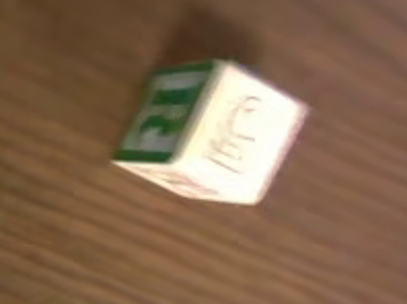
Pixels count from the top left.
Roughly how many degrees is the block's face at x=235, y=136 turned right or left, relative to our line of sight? right by 40 degrees
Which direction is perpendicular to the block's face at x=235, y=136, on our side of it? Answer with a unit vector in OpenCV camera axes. (0.61, 0.09, -0.79)
